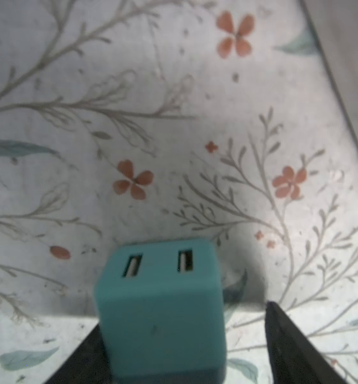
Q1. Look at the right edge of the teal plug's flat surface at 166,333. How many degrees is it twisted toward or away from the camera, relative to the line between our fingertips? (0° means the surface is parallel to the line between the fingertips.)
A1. 0 deg.

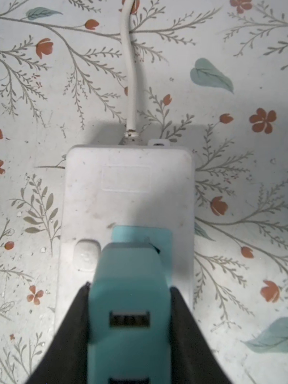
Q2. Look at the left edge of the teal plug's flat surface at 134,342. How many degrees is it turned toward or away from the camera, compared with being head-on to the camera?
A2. 2 deg toward.

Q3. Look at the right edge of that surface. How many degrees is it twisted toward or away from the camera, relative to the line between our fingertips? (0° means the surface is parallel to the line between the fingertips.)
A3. 0 deg.

